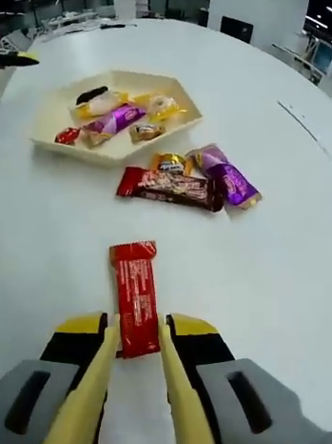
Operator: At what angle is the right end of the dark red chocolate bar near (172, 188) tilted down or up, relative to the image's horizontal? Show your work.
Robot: Ends: right (224, 199); left (119, 179)
Result: down by 10°
